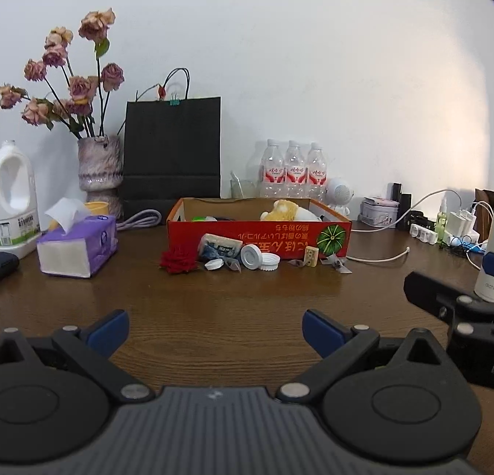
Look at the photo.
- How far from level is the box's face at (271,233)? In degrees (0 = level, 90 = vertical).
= 89 deg
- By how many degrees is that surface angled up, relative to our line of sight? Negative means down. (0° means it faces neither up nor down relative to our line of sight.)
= -19
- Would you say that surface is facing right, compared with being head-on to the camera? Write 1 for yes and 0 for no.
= 1
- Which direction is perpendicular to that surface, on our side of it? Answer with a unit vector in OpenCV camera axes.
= x=0.12, y=0.33, z=-0.93
